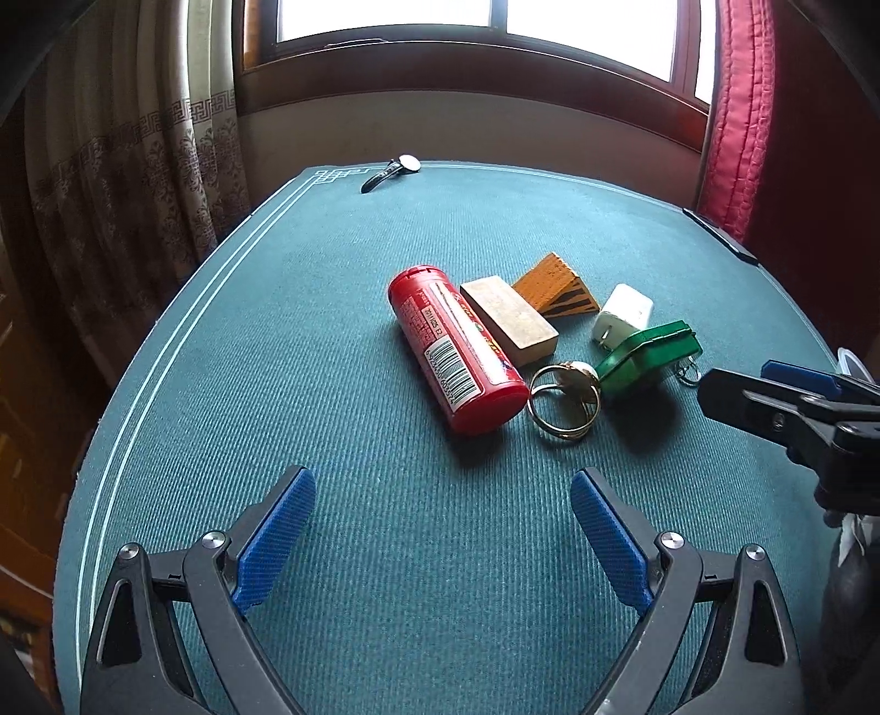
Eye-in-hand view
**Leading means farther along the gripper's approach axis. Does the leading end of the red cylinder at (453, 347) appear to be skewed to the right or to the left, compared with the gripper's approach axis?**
left

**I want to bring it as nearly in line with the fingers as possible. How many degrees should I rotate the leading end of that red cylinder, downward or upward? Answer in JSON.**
{"turn": "down", "degrees": 36}

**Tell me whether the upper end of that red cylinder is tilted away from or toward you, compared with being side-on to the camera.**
away

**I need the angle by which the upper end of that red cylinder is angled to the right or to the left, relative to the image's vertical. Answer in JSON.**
{"direction": "left", "degrees": 29}

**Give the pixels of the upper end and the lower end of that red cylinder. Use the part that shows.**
(408, 268) and (496, 427)

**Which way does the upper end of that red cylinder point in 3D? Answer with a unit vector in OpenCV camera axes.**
(-0.36, -0.71, 0.61)

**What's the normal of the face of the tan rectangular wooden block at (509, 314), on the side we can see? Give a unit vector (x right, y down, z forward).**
(0.03, -0.69, -0.72)

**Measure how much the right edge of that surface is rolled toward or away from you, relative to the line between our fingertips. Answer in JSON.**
{"direction": "away", "degrees": 1}

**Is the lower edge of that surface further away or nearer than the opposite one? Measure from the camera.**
nearer

